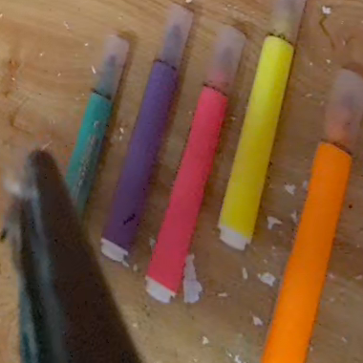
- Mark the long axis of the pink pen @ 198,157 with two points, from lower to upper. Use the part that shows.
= 157,300 and 234,29
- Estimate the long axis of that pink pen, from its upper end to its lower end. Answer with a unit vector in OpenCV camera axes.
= x=-0.37, y=0.92, z=-0.11
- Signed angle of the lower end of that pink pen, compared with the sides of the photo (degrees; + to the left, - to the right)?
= 16
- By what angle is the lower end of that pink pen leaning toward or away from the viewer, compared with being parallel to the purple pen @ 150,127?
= 3° away from the viewer
